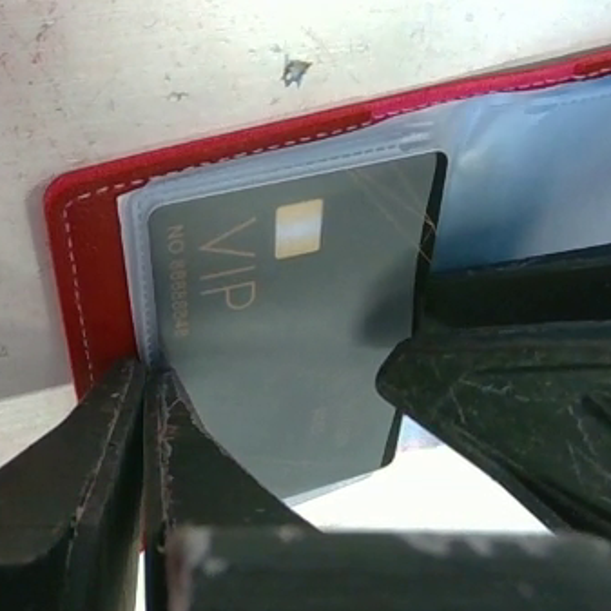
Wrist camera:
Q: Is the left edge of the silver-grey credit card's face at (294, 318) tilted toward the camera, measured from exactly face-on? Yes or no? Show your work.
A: Normal (right, down, forward): x=0.47, y=0.56, z=-0.68
Result: yes
